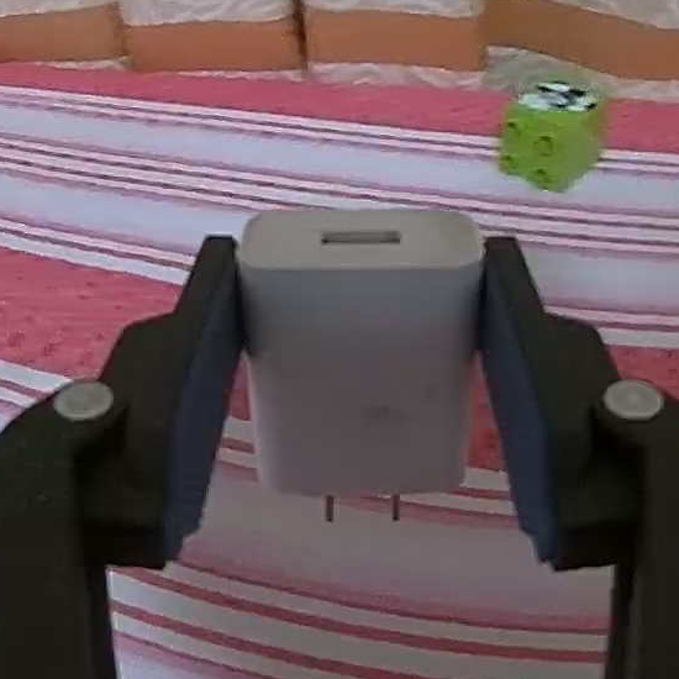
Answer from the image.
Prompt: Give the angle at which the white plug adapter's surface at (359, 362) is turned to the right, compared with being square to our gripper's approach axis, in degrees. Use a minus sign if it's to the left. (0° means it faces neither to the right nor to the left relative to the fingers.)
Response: -2

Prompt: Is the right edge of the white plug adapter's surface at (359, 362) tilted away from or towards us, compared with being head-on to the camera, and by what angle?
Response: towards us by 2°

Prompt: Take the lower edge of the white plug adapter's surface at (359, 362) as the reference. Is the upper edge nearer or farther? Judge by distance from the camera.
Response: nearer

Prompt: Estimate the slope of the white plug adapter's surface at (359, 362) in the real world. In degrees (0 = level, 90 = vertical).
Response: 76°

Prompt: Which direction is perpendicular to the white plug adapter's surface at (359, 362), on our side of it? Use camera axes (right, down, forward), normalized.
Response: (-0.05, 0.55, -0.83)

